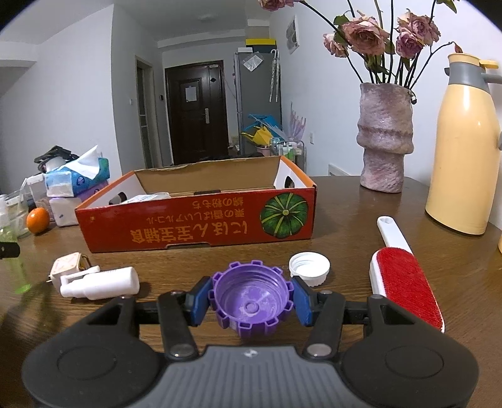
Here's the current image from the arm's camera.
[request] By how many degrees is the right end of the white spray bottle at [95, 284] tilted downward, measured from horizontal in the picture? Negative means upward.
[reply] -5
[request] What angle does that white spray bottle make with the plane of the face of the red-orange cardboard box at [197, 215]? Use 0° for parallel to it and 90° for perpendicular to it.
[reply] 6 degrees.
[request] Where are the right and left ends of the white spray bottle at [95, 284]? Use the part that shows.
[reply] [139, 280] and [52, 287]
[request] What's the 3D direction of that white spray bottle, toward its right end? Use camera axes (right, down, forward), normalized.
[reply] [0.98, -0.14, 0.12]
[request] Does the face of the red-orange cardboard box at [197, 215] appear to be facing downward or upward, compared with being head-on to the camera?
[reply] Down.
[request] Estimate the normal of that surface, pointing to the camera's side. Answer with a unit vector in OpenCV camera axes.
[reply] [0.06, 0.40, -0.92]
